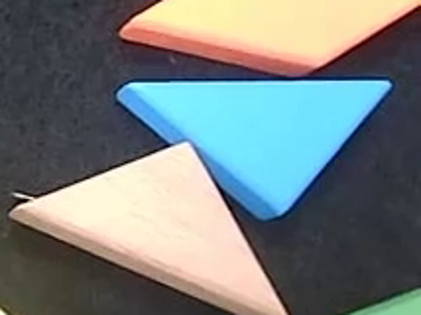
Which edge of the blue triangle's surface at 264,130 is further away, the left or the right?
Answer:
Right.
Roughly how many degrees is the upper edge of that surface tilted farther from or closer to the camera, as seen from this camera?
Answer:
Farther by 19°.
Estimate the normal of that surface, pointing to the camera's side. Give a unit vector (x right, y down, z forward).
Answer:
[0.37, -0.27, -0.89]
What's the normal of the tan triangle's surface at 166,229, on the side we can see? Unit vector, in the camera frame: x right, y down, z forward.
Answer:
[0.39, -0.21, -0.90]
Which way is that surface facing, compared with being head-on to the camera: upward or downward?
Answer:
Up.
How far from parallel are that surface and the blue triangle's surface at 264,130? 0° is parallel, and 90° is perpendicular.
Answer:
4°.
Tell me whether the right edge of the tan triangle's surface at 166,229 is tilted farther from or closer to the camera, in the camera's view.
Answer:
Farther.
